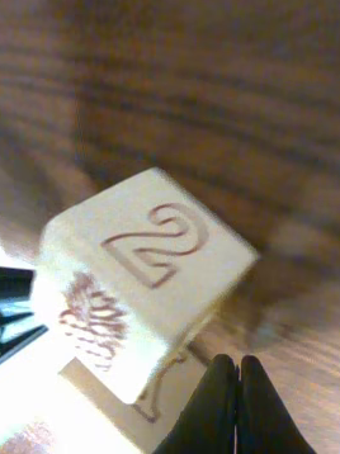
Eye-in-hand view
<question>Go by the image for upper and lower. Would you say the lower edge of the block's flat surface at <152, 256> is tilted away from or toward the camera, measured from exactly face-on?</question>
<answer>toward</answer>
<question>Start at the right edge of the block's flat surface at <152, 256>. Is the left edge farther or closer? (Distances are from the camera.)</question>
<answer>closer</answer>
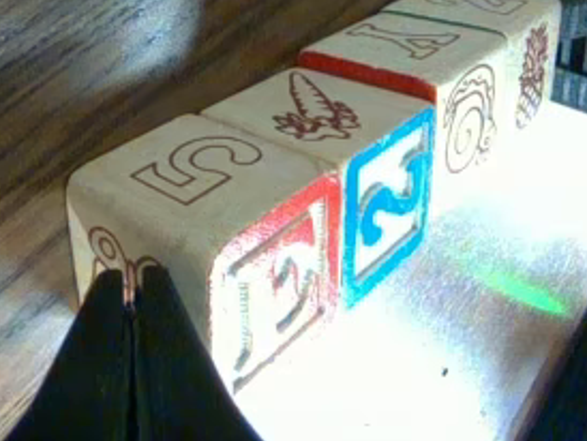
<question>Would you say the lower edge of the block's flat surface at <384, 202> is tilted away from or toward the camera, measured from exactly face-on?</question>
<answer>away</answer>
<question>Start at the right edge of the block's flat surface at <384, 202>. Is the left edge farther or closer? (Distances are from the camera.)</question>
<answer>closer</answer>
